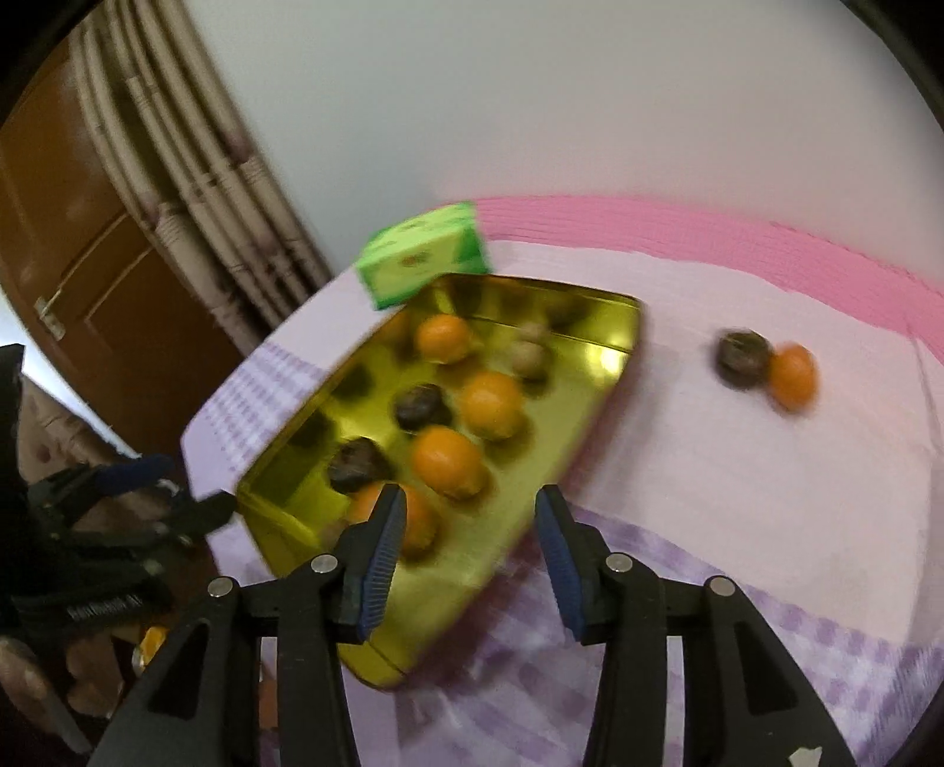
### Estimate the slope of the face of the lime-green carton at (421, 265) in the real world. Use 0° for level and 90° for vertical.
86 degrees

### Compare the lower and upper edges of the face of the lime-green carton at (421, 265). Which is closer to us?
the upper edge

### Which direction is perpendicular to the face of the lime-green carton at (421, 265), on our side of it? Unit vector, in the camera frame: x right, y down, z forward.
(0.01, 0.66, -0.76)

